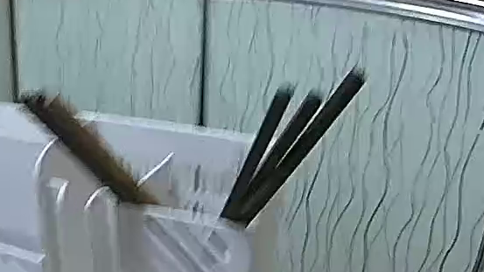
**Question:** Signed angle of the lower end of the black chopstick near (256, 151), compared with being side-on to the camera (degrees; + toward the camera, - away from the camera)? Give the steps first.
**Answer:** Ends: lower (225, 217); upper (287, 85)
Axis, upper to lower (right, down, forward): [-0.29, 0.67, 0.69]
Result: -45

